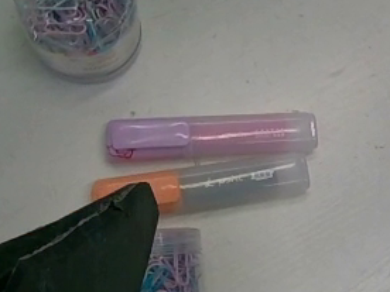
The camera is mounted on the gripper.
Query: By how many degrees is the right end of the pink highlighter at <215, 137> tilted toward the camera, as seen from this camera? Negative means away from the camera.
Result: -7
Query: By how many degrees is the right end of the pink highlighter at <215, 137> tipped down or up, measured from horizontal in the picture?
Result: 2 degrees up
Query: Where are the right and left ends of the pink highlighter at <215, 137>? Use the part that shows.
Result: <317, 133> and <106, 141>
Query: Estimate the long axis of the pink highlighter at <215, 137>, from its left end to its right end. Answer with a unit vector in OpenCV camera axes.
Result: [1.00, -0.04, 0.08]
